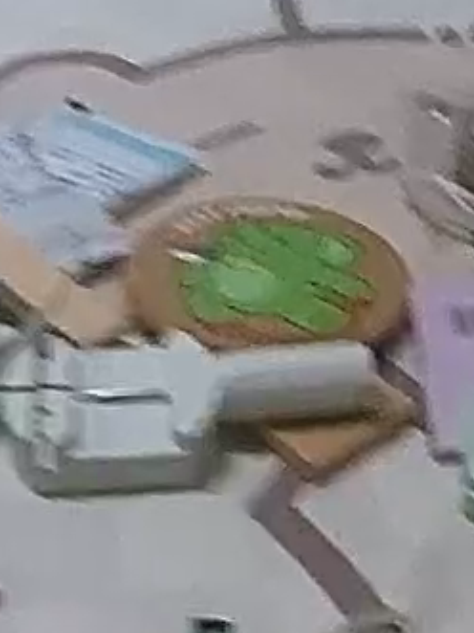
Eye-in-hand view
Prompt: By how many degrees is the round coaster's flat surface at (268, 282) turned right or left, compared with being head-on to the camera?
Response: Right by 7 degrees.

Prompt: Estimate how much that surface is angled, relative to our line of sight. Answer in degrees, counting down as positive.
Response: -56

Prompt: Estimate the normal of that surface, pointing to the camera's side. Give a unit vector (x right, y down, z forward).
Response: x=0.05, y=-0.81, z=-0.58

